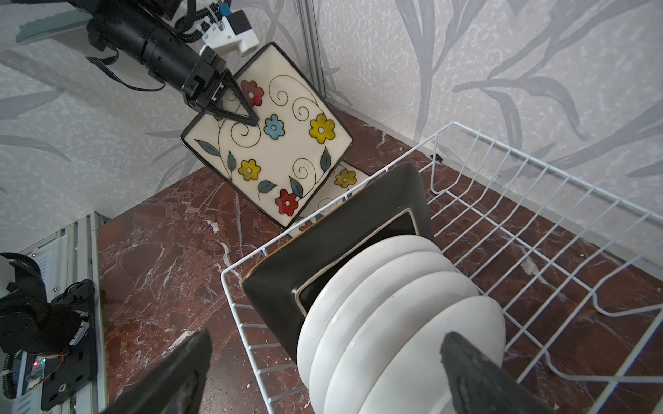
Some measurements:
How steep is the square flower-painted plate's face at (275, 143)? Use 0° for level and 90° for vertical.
55°
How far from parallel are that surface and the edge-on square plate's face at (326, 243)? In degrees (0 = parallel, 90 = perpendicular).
14°
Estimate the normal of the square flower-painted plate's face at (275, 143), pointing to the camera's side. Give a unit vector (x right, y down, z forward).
x=0.41, y=0.10, z=-0.90
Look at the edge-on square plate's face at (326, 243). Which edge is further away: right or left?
right
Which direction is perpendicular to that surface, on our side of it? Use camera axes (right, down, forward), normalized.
x=0.26, y=-0.07, z=-0.96
